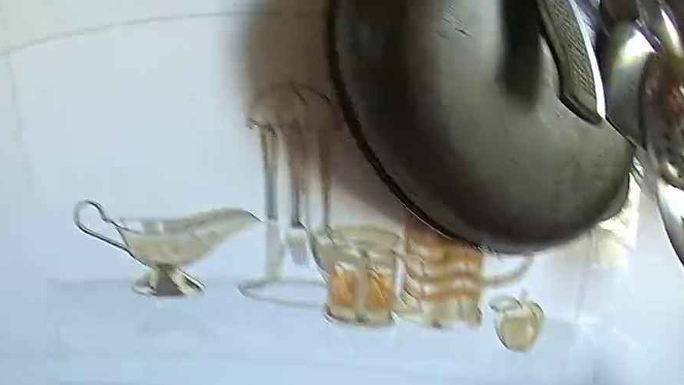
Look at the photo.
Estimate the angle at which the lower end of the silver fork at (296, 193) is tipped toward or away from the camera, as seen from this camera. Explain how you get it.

Ends: lower (296, 265); upper (294, 121)
Axis, upper to lower (right, down, forward): x=-0.06, y=0.99, z=0.08
Result: 6° away.

